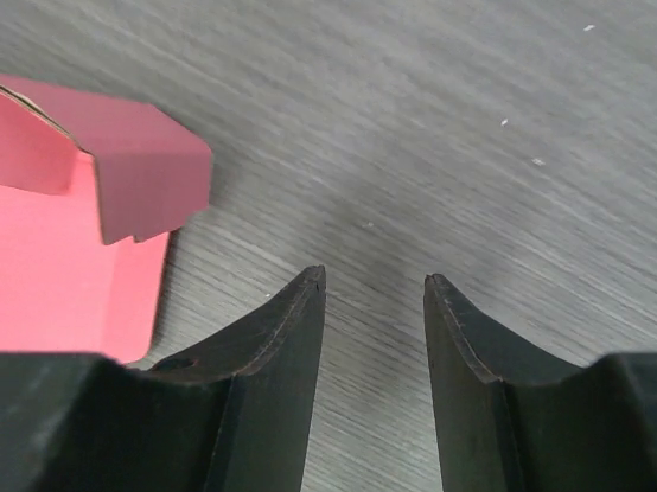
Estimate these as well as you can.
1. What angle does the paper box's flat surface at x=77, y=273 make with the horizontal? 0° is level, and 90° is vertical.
1°
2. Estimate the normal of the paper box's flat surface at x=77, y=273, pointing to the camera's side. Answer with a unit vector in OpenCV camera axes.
[-0.05, -0.02, -1.00]
